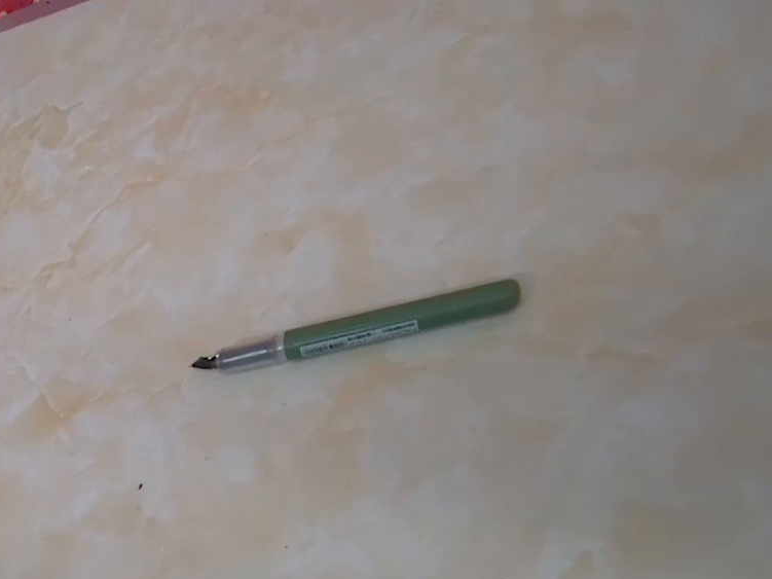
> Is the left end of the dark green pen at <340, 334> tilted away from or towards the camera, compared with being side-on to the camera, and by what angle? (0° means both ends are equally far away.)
Away by 16 degrees
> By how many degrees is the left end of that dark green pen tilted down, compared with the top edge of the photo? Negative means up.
13
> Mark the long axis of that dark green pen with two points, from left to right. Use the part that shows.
<193, 369> and <519, 292>
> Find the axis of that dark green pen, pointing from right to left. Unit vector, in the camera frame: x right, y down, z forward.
(-0.96, 0.16, 0.21)
